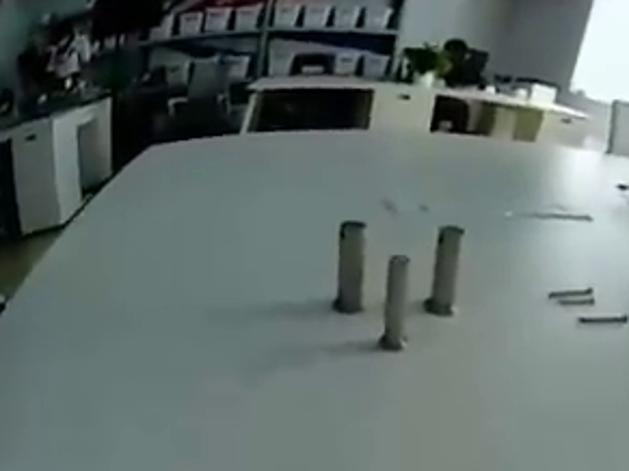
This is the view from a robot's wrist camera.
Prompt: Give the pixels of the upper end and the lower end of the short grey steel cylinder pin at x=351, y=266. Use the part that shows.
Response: x=354, y=221 and x=349, y=312

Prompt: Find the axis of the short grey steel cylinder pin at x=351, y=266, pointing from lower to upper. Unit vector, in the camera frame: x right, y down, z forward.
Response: x=0.00, y=-0.94, z=-0.35

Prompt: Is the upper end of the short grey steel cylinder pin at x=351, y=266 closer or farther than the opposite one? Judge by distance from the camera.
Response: Closer

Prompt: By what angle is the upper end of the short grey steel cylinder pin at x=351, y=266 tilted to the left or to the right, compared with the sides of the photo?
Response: 3° right

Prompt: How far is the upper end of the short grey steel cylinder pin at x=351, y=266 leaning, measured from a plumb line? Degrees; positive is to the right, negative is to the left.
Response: 1

